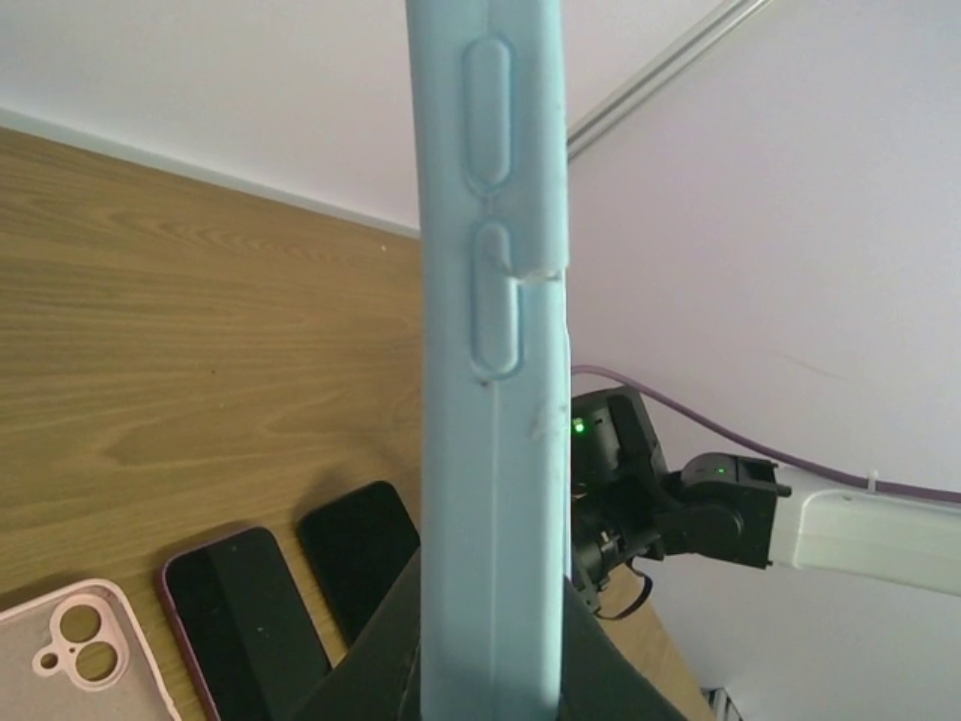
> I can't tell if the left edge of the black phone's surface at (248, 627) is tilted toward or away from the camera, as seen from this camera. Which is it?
Toward.
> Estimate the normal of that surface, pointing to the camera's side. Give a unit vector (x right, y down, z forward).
x=0.76, y=-0.50, z=-0.42
